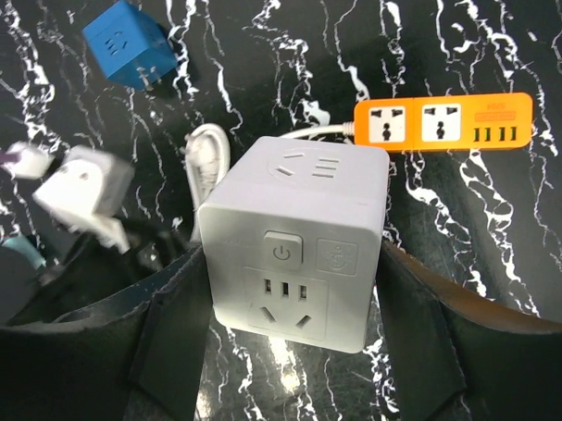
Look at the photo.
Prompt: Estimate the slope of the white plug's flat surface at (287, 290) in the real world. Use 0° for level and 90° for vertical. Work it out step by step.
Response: Normal (right, down, forward): (-0.26, 0.50, -0.83)
Up: (-0.25, 0.10, -0.96)
Result: 24 degrees

